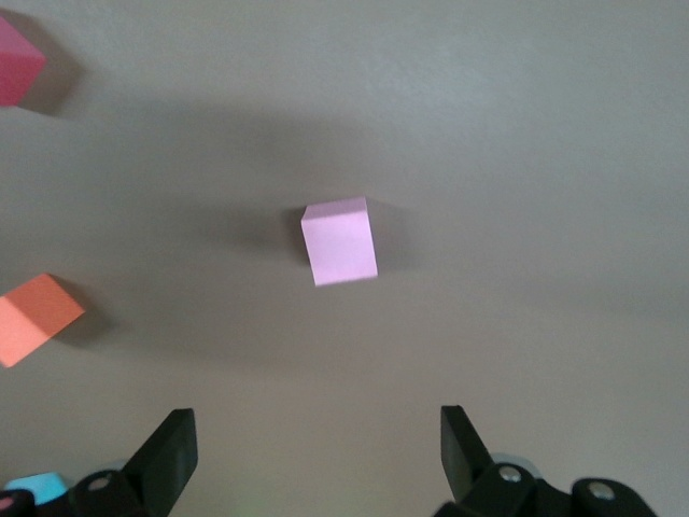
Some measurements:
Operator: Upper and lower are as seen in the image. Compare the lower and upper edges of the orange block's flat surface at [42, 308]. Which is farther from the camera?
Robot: the upper edge
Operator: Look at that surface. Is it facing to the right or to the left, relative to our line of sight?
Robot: to the right
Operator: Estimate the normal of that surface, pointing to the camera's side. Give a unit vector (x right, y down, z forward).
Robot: [0.82, -0.51, -0.27]
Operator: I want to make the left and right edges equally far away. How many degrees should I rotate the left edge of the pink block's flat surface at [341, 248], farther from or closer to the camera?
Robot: turn it 3 deg closer to the camera
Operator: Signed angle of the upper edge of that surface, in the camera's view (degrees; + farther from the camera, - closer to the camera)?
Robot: -19
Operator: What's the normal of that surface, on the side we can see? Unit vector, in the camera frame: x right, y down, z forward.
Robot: [-0.04, 0.35, -0.94]
